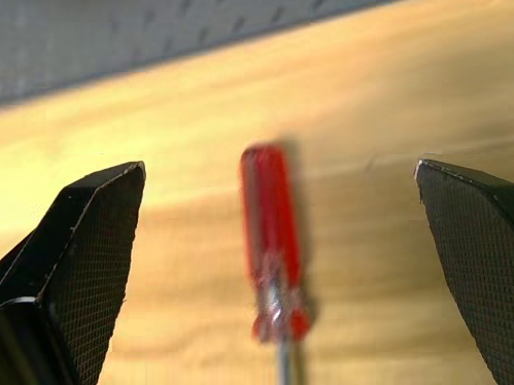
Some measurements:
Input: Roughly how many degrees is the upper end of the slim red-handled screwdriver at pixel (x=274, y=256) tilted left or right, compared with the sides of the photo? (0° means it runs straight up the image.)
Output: 6° left
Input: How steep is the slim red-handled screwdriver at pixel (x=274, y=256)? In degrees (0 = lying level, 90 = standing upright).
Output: 7°
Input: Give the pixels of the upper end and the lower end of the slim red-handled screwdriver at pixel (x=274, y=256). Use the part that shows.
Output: (x=262, y=144) and (x=288, y=384)
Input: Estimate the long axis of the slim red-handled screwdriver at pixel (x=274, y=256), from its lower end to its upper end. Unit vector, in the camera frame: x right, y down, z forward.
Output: (-0.10, -0.96, 0.27)
